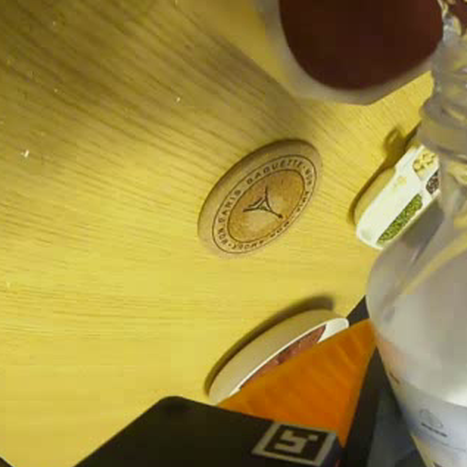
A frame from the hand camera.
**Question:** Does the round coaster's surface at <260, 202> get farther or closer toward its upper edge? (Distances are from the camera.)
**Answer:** Closer.

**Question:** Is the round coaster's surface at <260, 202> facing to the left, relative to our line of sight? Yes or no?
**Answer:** No.

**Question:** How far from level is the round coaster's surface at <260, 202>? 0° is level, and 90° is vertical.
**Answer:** 2°.

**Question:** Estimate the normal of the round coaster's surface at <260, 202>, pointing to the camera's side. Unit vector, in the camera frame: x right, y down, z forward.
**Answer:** x=0.63, y=0.57, z=-0.52

